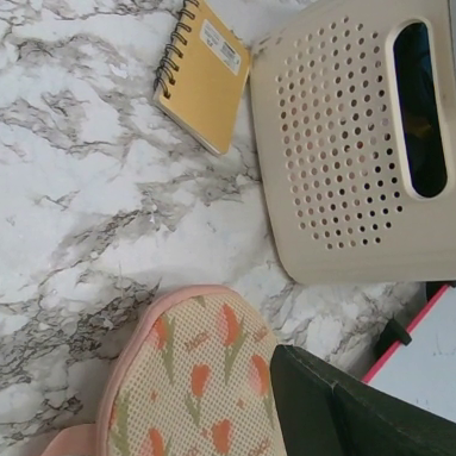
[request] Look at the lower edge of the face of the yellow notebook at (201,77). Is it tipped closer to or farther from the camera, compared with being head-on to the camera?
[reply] Closer.
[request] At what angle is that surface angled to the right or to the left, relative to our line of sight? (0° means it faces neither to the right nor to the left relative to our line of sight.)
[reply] Right by 50°.
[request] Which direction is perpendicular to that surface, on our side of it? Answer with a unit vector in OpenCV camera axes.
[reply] [0.77, -0.10, -0.63]
